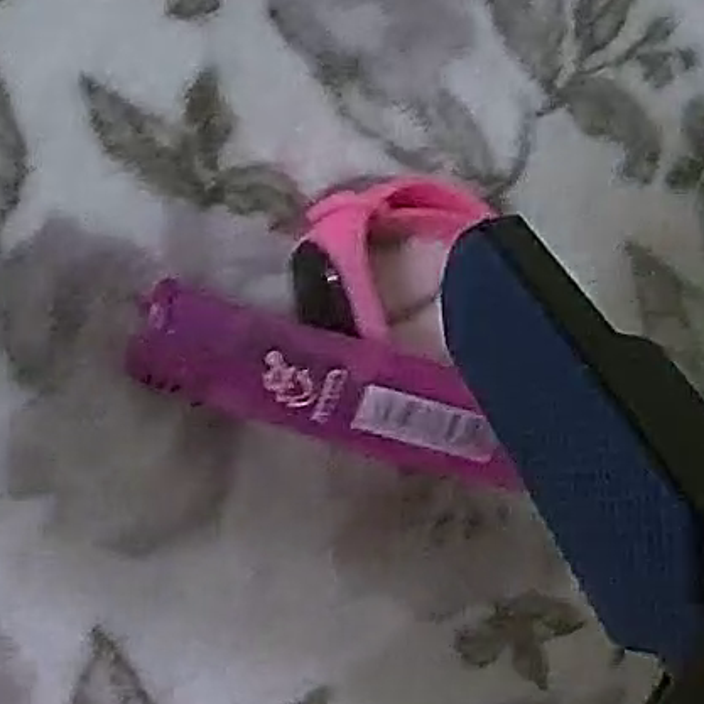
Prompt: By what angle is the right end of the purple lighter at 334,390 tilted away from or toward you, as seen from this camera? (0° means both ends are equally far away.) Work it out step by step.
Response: Ends: right 533,456; left 136,313
Axis, left to right (right, down, forward): (0.93, 0.36, 0.11)
Result: 7° away

